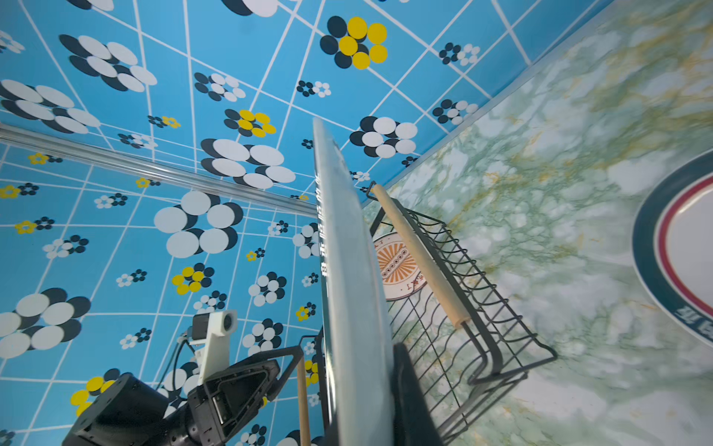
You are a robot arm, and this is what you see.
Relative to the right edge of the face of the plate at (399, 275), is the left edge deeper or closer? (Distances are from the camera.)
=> closer
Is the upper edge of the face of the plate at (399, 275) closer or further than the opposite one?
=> closer
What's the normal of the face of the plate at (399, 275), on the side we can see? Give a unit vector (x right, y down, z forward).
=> [0.09, 0.50, -0.86]
